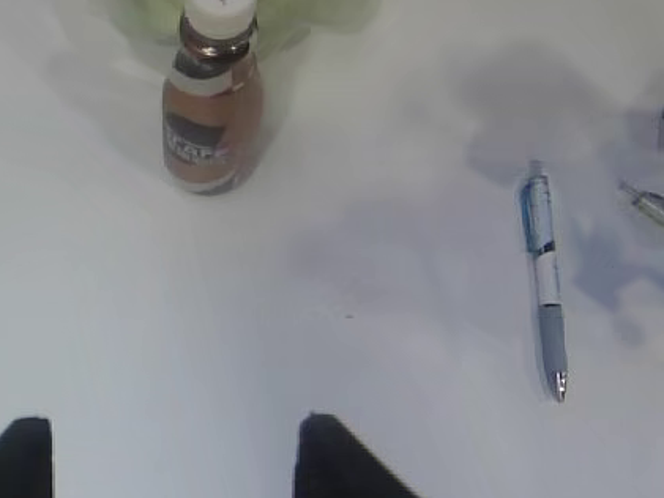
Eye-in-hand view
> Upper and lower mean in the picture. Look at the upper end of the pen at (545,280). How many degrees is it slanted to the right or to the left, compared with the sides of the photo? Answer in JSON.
{"direction": "left", "degrees": 7}
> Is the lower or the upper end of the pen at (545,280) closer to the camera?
lower
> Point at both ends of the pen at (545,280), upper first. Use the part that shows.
(532,161) and (560,401)
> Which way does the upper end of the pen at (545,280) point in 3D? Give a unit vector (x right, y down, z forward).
x=-0.02, y=-0.93, z=0.36
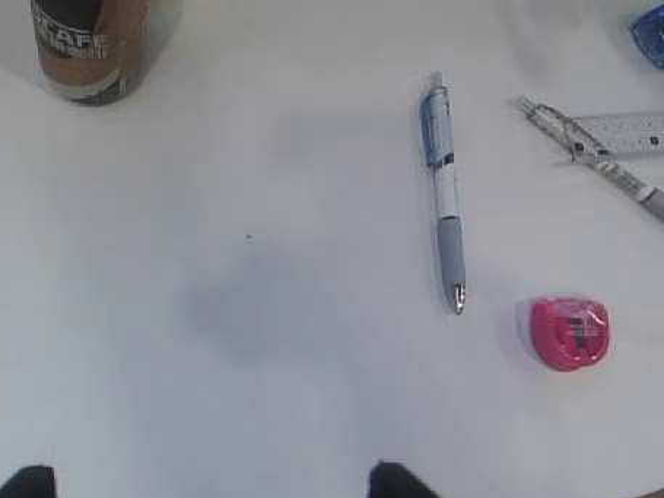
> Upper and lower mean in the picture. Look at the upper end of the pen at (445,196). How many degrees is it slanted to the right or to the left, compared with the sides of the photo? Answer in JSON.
{"direction": "left", "degrees": 7}
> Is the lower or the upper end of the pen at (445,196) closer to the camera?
lower
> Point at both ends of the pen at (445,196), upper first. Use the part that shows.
(430,74) and (459,313)
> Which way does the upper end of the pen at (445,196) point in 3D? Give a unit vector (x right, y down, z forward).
x=-0.08, y=-0.93, z=0.35
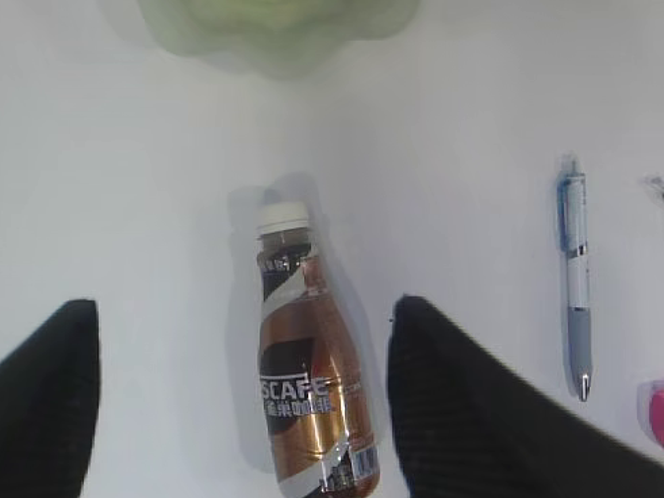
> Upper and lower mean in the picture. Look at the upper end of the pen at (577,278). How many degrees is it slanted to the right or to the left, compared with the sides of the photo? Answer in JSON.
{"direction": "left", "degrees": 2}
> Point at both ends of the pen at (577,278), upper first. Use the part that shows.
(572,161) and (582,401)
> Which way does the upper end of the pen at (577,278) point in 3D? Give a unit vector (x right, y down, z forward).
x=0.01, y=-1.00, z=0.02
